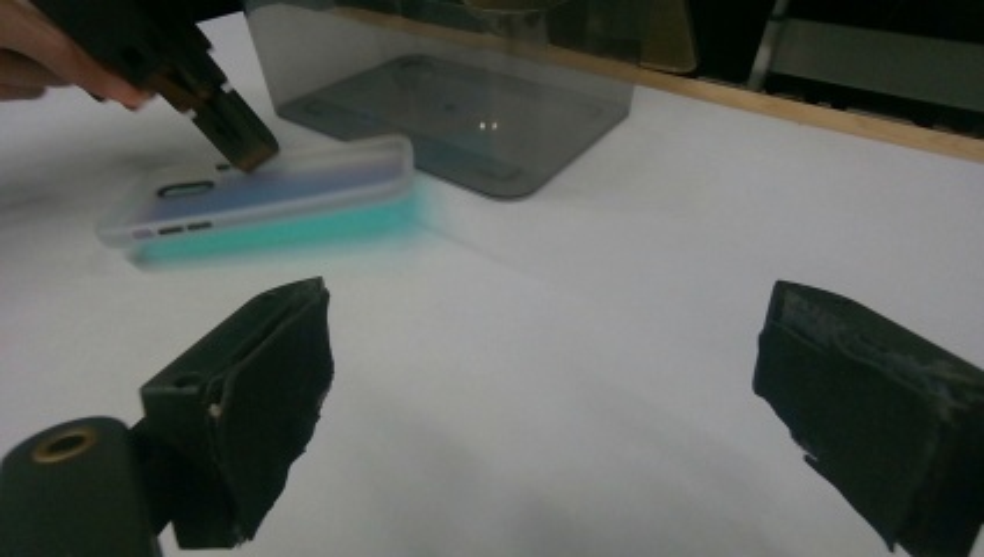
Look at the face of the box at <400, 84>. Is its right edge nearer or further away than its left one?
nearer
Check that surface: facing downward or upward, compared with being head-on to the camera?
downward
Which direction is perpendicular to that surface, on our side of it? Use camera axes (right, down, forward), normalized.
(-0.58, 0.54, -0.61)
